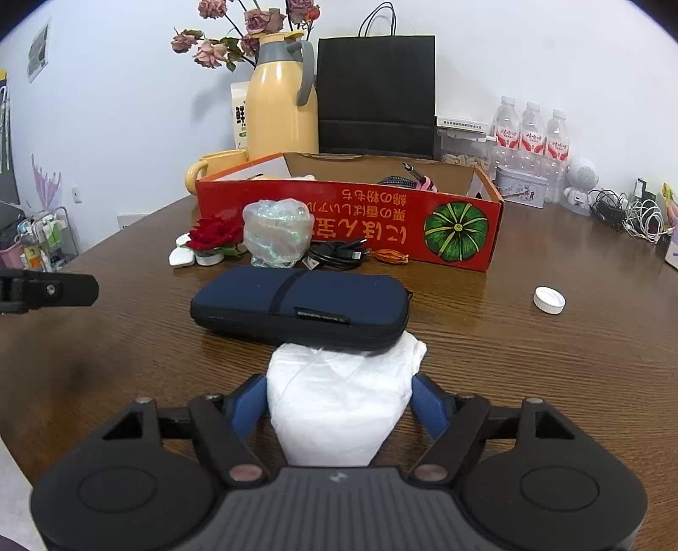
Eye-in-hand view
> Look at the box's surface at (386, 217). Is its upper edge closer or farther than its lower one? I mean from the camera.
closer
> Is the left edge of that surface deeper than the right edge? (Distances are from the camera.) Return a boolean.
true
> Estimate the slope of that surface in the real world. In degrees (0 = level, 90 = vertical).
87°
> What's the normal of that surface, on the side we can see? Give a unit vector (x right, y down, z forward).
[-0.30, 0.50, -0.81]
